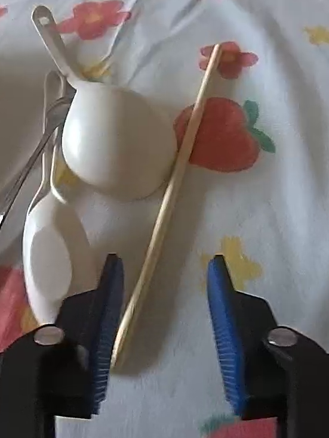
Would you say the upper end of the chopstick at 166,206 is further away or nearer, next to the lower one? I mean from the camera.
further away

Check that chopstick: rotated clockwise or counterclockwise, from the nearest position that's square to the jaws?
CW

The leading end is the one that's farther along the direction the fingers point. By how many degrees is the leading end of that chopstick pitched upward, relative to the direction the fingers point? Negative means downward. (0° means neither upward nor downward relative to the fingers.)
44

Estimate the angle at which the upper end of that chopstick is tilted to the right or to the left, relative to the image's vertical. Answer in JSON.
{"direction": "right", "degrees": 18}

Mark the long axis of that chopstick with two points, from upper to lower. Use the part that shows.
218,44 and 113,367

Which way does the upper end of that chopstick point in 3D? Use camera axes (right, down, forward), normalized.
x=0.28, y=-0.87, z=0.40

